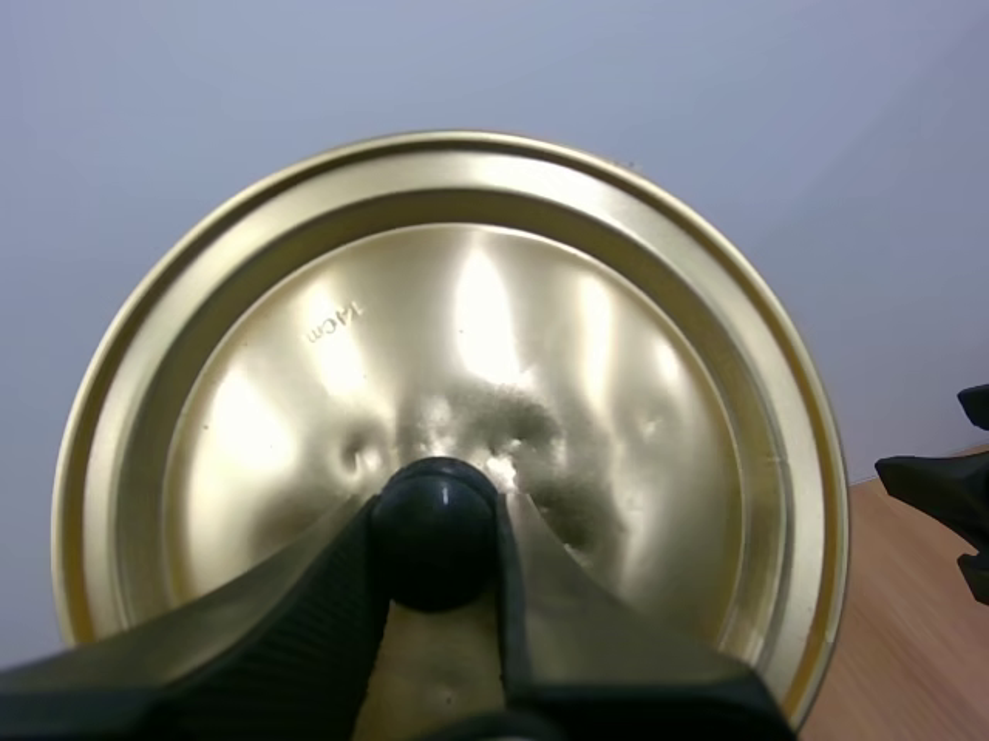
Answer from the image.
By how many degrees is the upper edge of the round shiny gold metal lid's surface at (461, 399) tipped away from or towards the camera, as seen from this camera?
Away from the camera by 4 degrees.
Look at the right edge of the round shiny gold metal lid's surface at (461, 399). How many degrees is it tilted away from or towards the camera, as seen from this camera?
Towards the camera by 5 degrees.
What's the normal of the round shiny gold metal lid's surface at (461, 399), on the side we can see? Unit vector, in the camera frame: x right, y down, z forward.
[-0.03, -0.11, -0.99]
